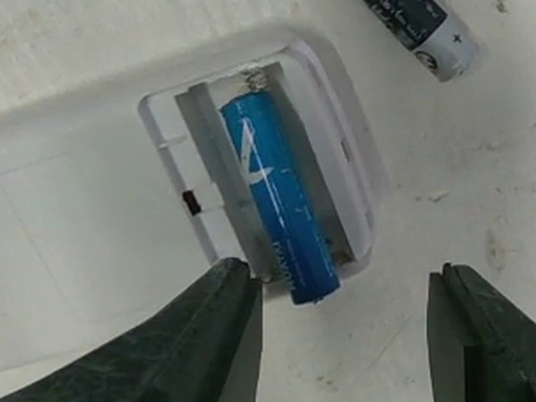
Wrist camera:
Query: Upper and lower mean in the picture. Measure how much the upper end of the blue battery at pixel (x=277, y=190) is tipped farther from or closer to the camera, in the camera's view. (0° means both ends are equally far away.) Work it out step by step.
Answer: Ends: upper (x=236, y=79); lower (x=318, y=299)
Axis, lower to upper (right, down, forward): (-0.35, -0.93, -0.08)
Result: 4 degrees closer to the camera.
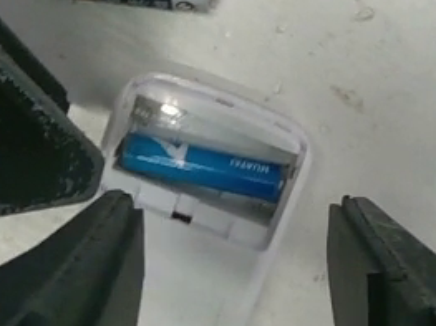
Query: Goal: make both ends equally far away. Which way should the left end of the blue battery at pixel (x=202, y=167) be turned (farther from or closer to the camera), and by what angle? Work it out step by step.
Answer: Ends: left (x=120, y=148); right (x=283, y=186)
Axis, right to left (right, down, forward): (-0.97, -0.23, 0.06)
Result: Turn it 5 degrees closer to the camera.
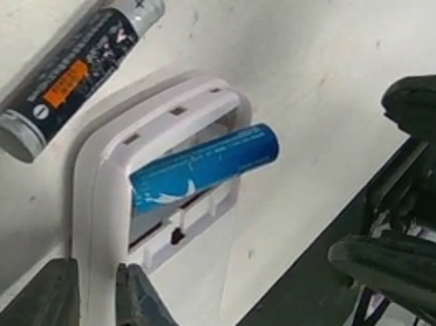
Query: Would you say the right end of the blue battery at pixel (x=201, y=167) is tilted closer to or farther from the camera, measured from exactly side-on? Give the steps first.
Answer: Ends: right (x=276, y=137); left (x=128, y=196)
Axis, left to right (right, down, forward): (0.74, -0.30, 0.60)
Result: Farther from the camera.
